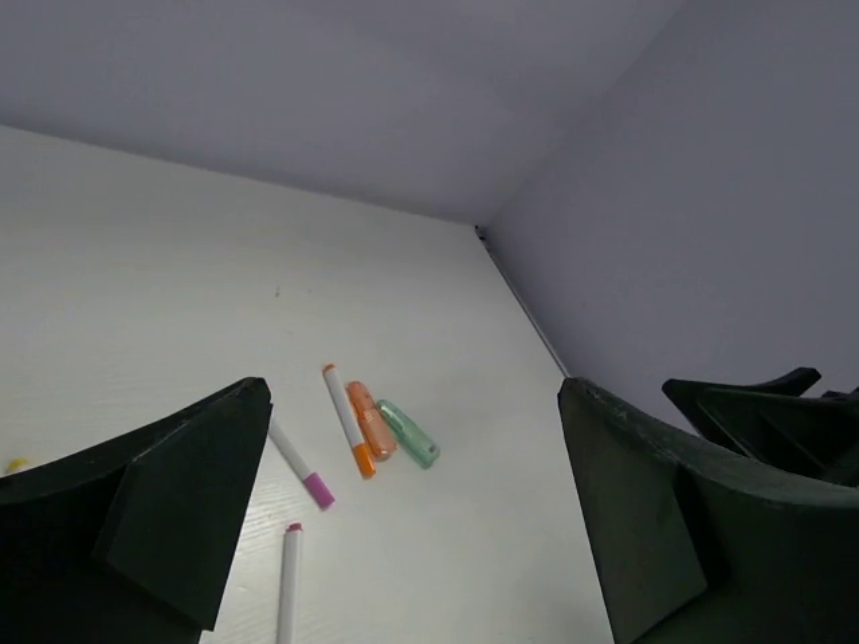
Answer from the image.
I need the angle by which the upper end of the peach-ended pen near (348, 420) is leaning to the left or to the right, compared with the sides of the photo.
22 degrees left

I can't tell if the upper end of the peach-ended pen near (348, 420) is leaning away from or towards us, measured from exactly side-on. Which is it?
away

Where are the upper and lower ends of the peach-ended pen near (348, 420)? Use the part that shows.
(326, 365) and (370, 477)

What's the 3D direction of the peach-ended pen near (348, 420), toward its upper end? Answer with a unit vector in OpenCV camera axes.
x=-0.41, y=-0.78, z=0.47

